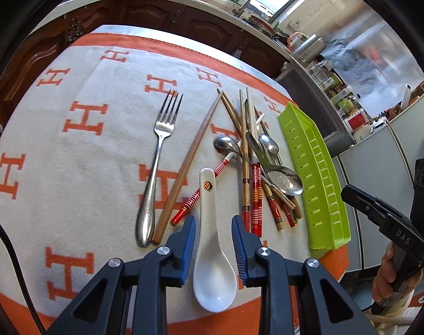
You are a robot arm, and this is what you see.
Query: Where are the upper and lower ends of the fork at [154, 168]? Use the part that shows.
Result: [176, 91] and [142, 247]
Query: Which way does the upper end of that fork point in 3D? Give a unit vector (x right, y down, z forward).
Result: [0.02, -0.86, 0.51]
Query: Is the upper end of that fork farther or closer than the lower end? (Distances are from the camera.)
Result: farther
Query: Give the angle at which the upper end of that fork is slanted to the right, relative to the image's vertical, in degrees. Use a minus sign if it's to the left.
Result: 12
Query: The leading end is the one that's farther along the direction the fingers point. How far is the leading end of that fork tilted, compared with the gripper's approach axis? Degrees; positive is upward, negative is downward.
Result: 48
